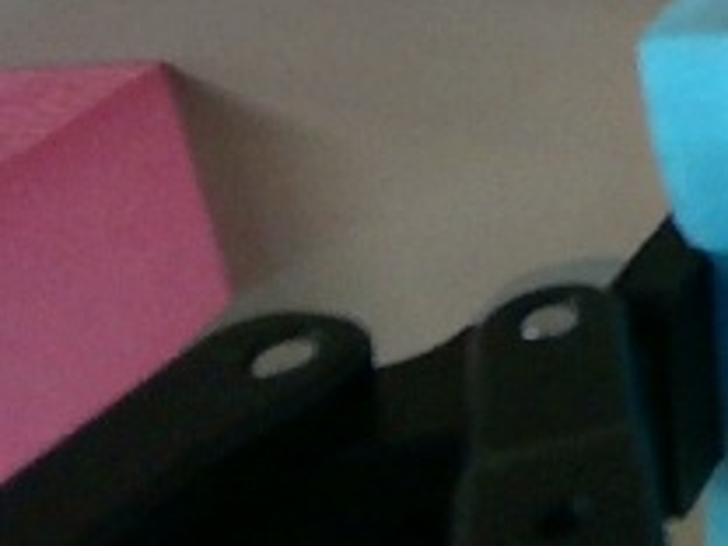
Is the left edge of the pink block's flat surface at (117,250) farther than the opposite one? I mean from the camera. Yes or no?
No.
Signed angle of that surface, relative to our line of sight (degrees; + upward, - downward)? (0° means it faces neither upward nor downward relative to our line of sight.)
1
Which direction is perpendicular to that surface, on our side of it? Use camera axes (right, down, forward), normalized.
x=0.84, y=-0.02, z=-0.54
